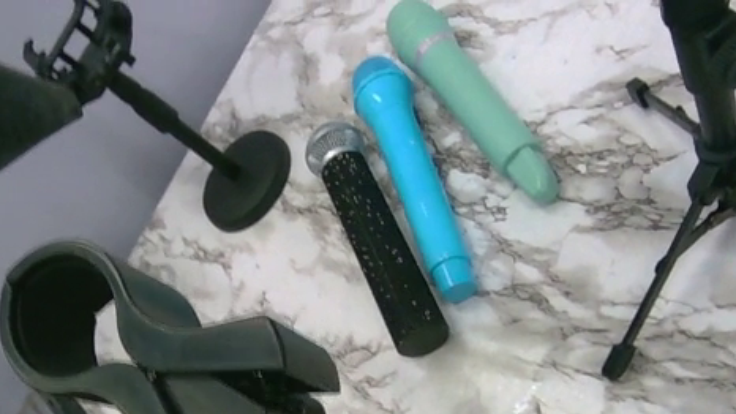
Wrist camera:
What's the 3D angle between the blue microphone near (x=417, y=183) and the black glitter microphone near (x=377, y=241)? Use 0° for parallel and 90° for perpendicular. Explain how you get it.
Ends: upper (x=365, y=59); lower (x=465, y=300)
Axis, lower to upper (right, down, forward): x=-0.28, y=-0.74, z=0.62
Other ends: upper (x=320, y=127); lower (x=431, y=352)
Other axis, lower to upper: x=-0.35, y=-0.66, z=0.66
Result: 6 deg.
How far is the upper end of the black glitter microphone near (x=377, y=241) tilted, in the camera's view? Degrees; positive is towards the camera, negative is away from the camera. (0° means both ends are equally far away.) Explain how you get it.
Ends: upper (x=320, y=127); lower (x=431, y=352)
Axis, lower to upper (right, down, forward): x=-0.35, y=-0.66, z=0.66
Result: -40
